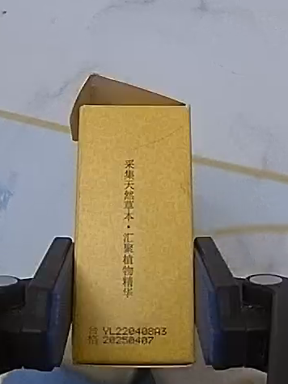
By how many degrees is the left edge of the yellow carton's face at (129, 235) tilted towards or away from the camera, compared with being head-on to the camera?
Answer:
2 degrees away
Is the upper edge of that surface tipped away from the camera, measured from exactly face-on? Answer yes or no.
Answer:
Yes
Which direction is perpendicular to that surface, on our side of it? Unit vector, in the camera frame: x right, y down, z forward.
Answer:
[-0.02, -0.26, -0.96]
